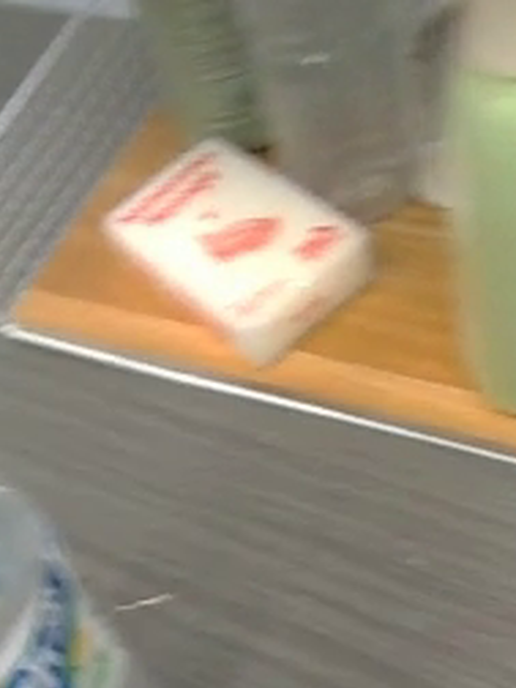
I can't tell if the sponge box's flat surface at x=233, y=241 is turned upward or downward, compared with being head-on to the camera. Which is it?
up
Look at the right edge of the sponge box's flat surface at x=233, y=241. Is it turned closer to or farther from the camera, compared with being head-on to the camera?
closer
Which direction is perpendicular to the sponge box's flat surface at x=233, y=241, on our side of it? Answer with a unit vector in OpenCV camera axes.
(-0.23, -0.63, -0.75)
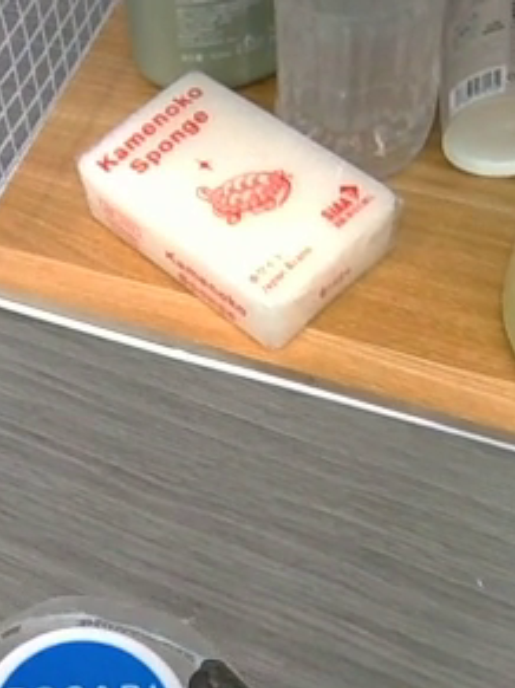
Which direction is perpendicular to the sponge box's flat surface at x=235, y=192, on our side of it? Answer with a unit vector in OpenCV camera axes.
(-0.03, -0.56, -0.83)
